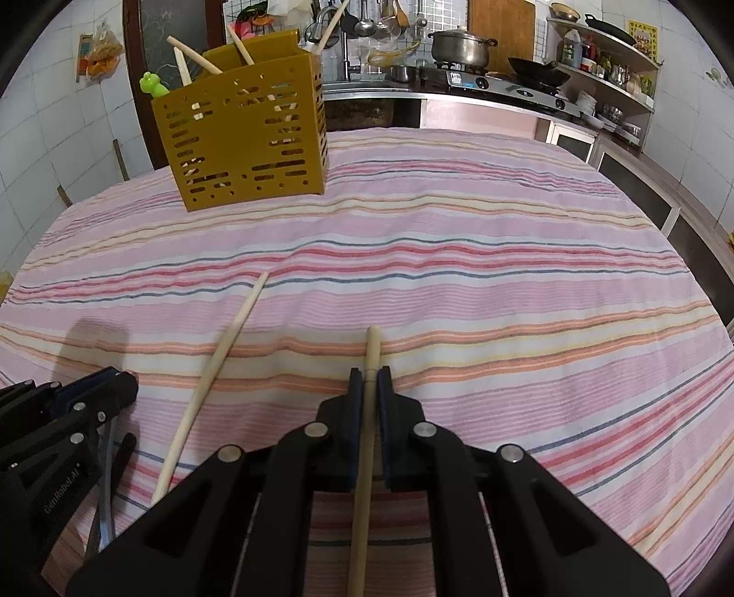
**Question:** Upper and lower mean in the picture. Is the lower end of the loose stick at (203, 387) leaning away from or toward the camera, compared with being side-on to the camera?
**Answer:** Toward the camera.

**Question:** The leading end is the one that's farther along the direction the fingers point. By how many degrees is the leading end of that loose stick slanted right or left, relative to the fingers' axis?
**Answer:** Right by 17°.

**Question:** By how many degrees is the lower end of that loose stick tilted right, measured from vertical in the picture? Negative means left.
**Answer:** -26

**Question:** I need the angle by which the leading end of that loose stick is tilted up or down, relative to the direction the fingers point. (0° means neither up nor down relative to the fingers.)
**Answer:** Up by 36°.

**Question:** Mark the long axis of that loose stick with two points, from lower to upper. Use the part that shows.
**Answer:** (155, 507) and (268, 272)

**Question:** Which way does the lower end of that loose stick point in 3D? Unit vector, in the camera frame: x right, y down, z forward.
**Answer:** (-0.24, 0.74, -0.63)

